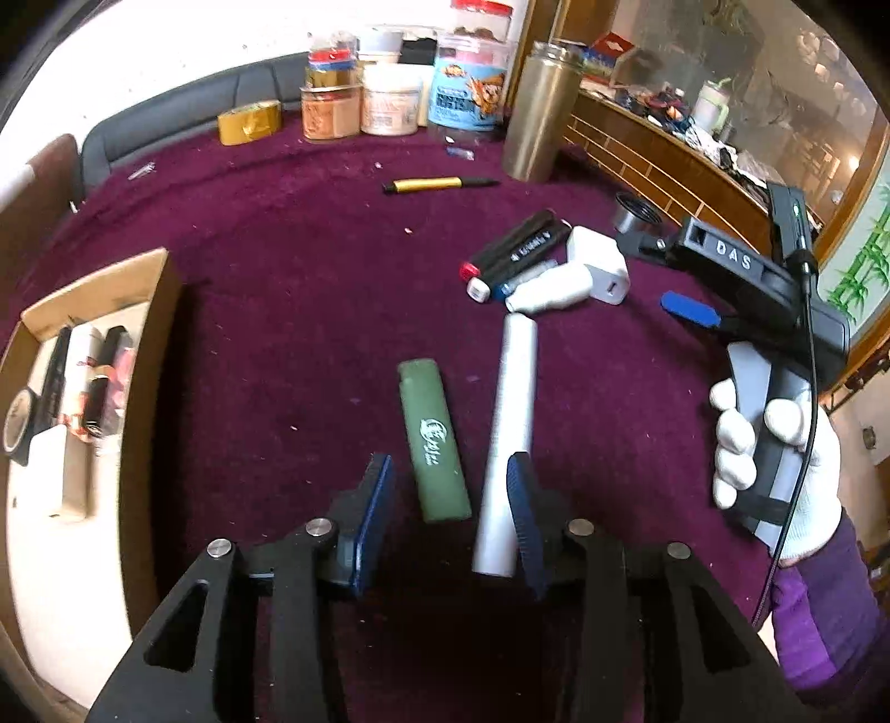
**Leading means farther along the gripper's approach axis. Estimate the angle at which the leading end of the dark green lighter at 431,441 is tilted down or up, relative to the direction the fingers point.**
45° up

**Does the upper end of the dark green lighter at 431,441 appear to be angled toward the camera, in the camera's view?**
no

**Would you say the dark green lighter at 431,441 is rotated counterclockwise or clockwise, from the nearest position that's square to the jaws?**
counterclockwise

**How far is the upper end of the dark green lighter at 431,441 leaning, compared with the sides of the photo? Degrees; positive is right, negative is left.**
-11

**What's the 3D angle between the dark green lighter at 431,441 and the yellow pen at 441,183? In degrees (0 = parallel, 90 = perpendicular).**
76°

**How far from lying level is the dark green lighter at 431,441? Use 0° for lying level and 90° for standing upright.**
2°

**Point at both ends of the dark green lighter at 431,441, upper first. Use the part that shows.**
415,358 and 448,523

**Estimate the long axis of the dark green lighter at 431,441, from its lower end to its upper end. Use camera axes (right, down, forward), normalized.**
x=-0.20, y=-0.83, z=0.52

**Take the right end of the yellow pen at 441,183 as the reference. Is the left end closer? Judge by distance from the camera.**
yes

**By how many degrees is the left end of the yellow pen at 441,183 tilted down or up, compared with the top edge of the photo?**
3° down

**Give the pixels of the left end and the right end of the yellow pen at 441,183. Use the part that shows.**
382,188 and 499,182

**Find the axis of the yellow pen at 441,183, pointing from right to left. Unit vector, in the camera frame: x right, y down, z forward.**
x=-0.89, y=0.27, z=-0.37

